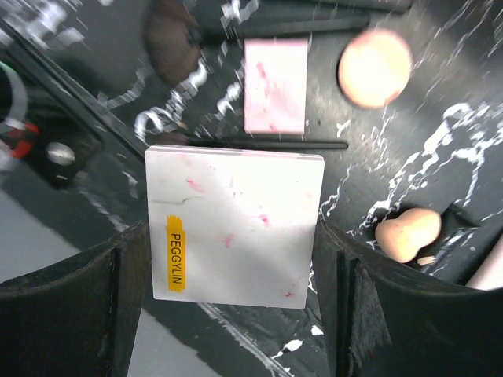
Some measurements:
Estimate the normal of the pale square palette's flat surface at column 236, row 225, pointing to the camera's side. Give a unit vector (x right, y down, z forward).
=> x=0.00, y=0.28, z=-0.96
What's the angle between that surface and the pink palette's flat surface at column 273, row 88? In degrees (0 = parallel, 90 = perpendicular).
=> 7°
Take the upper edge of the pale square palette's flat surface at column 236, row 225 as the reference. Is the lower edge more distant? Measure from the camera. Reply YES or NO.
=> YES
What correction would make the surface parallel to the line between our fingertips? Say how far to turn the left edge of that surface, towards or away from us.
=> turn it 1° towards us
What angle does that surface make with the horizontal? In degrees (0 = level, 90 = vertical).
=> 6°
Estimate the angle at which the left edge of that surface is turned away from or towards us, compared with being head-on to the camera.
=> 3° away
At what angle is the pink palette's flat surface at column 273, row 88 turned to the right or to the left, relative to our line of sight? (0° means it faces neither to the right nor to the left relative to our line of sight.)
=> 0°
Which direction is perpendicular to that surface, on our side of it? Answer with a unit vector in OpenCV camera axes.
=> x=-0.07, y=0.18, z=-0.98
